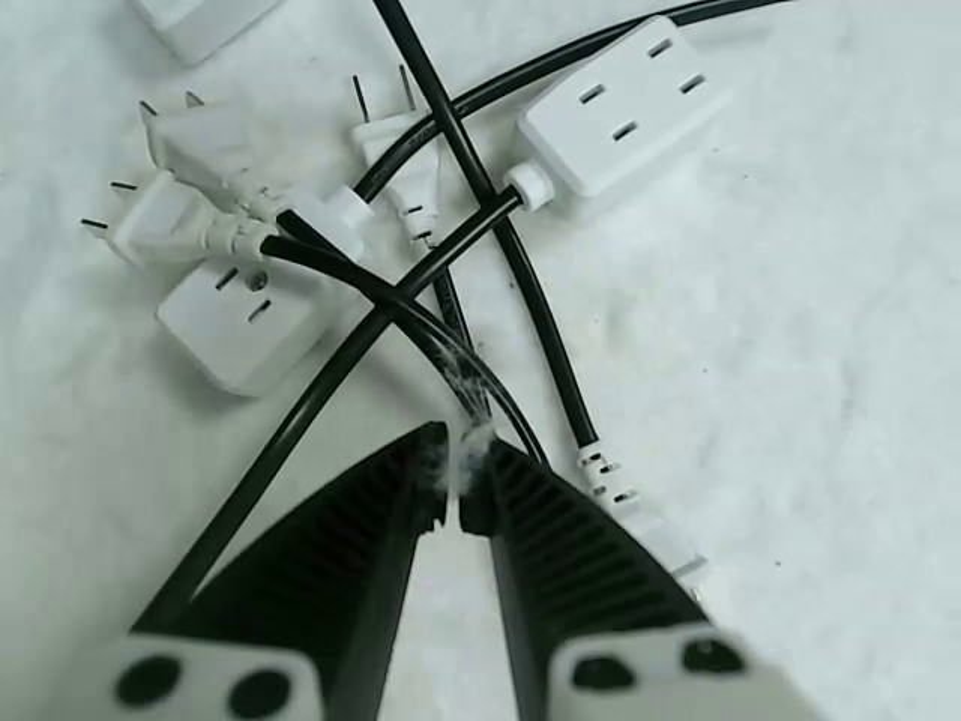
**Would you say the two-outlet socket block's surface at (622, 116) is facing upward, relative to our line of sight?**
yes

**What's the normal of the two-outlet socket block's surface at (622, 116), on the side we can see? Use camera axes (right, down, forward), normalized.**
x=0.01, y=-0.17, z=-0.99

